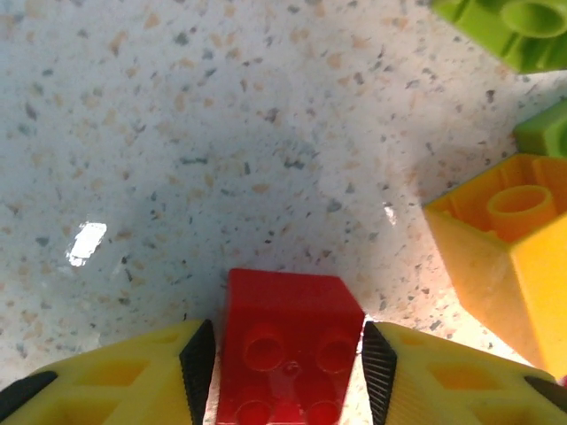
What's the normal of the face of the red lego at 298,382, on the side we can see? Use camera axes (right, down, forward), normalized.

[0.11, 0.32, -0.94]

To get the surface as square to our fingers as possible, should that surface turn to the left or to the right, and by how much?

Turn it 7 degrees left

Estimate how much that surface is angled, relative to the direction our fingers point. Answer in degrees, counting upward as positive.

8

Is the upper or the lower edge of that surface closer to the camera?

Upper

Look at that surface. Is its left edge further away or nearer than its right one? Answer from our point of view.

Nearer

